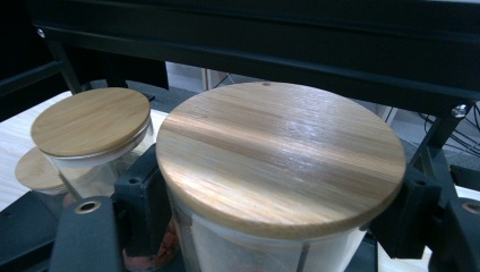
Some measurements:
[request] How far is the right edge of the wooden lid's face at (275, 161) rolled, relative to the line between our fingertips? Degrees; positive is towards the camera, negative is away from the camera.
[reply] 0
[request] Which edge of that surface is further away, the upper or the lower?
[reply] upper
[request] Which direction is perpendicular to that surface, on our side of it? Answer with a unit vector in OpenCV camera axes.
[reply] [0.01, -0.78, -0.63]
